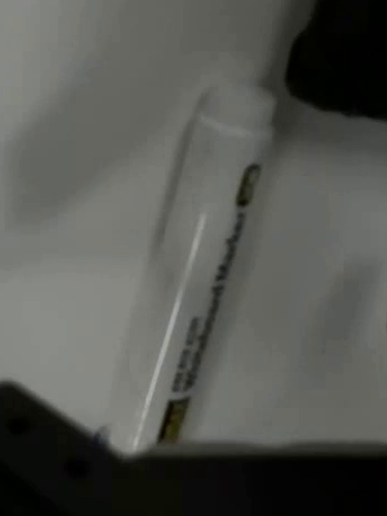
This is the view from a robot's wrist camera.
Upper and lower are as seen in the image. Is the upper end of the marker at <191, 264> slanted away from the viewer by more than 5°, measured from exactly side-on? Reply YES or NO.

NO

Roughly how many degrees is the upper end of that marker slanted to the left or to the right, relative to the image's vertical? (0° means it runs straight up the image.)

right by 17°

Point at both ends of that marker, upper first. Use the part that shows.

<248, 78> and <133, 453>

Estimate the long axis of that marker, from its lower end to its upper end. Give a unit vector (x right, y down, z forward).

[0.27, -0.87, -0.42]

